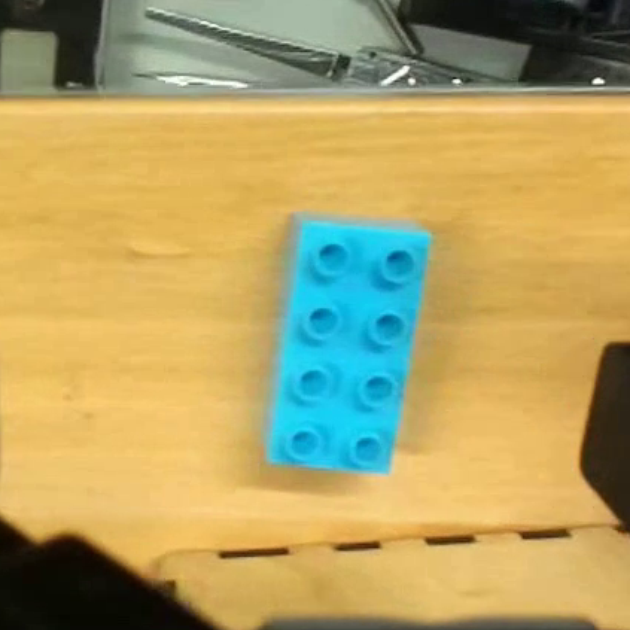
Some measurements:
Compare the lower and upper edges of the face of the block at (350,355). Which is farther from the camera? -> Lower.
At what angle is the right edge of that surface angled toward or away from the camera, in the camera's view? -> Away by 9 degrees.
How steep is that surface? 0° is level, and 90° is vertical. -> 3 degrees.
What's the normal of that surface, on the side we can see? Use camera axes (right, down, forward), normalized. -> (0.12, 0.23, -0.96)
